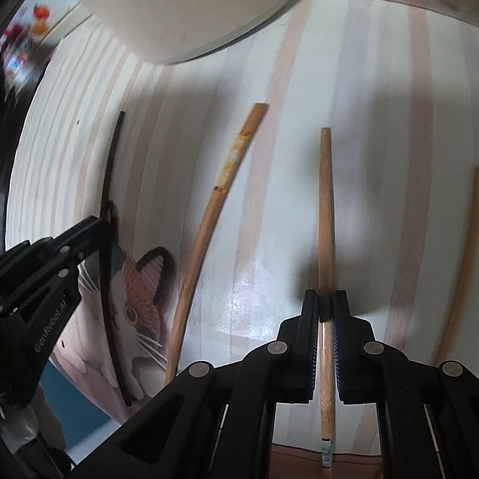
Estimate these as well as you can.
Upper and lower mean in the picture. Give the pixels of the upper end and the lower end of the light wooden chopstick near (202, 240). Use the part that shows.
(262, 102) and (169, 386)
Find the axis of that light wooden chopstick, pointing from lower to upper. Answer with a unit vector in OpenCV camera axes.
[0.35, -0.92, -0.19]
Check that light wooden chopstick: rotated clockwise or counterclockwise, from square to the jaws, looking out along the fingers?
CW.
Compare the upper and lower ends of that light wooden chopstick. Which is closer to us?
Upper.
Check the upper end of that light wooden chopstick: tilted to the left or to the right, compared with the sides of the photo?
Right.
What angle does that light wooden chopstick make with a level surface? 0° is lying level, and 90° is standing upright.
0 deg.
